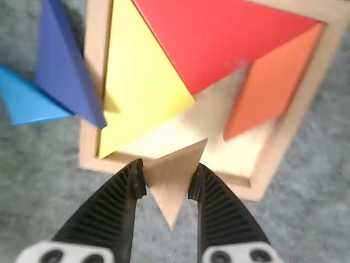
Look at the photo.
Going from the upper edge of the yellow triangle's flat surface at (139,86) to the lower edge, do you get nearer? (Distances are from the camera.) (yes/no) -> no
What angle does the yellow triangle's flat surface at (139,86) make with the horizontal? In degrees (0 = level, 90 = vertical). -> 5 degrees
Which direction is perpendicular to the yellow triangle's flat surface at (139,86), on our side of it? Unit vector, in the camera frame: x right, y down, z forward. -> (-0.05, 0.46, -0.89)
